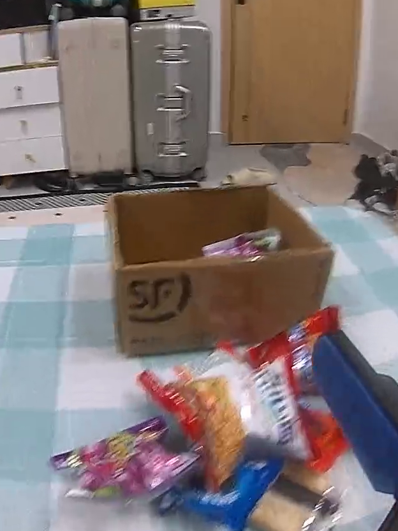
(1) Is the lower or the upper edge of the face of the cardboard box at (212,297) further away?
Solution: The lower edge.
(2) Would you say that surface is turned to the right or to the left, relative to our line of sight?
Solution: To the right.
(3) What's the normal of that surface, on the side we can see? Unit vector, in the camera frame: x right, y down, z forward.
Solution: x=0.20, y=0.54, z=-0.82
